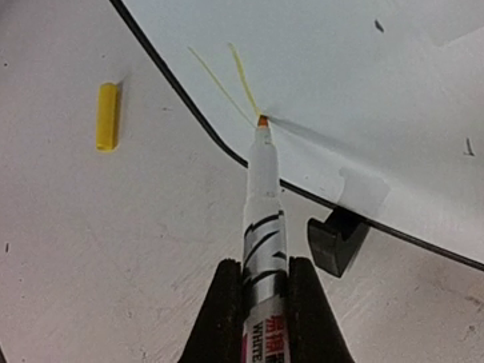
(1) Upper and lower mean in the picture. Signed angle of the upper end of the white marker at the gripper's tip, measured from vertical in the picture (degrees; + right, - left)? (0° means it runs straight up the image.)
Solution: -1
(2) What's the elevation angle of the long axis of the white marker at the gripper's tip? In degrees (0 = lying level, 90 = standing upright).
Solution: 29 degrees.
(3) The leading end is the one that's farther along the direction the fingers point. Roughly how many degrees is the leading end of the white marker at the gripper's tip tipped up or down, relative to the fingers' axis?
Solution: 0 degrees.
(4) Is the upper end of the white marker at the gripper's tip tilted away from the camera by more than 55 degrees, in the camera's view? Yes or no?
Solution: No.
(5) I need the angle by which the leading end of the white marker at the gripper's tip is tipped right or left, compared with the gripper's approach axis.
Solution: Left by 1 degree.
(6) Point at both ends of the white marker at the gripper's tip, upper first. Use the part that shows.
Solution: [262, 116] and [267, 362]
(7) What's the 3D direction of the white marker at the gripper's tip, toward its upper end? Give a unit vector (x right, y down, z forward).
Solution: x=0.02, y=-0.69, z=0.73
